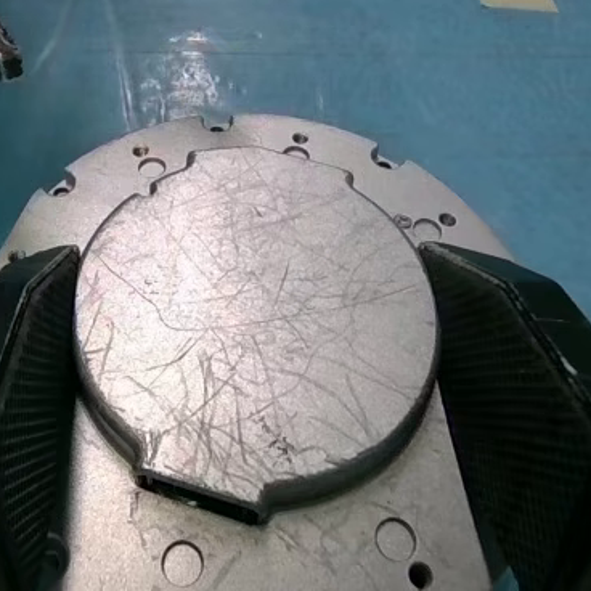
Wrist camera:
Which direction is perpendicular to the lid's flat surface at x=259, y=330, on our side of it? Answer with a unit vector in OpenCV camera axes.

[0.13, -0.52, -0.84]

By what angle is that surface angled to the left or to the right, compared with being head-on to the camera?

6 deg to the right

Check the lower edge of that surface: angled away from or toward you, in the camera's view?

toward me

